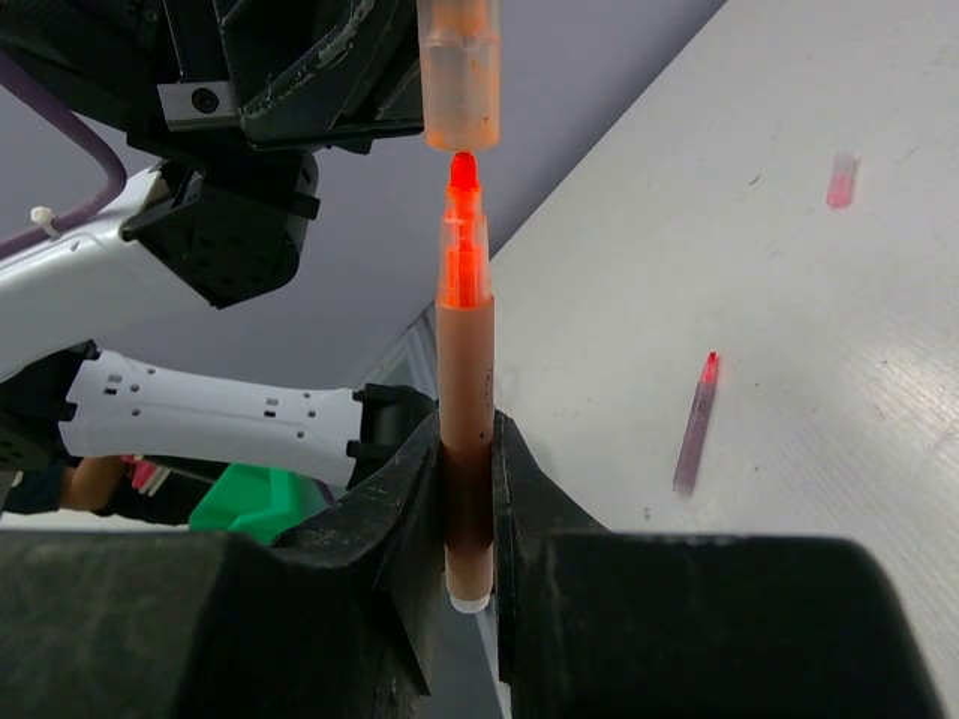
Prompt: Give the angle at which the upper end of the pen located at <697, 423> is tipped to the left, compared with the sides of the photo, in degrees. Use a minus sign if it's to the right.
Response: -14

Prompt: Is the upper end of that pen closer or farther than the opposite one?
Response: Farther

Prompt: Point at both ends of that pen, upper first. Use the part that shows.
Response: <714, 352> and <680, 493>

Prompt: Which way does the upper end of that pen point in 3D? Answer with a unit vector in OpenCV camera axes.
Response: (0.33, -0.91, 0.25)

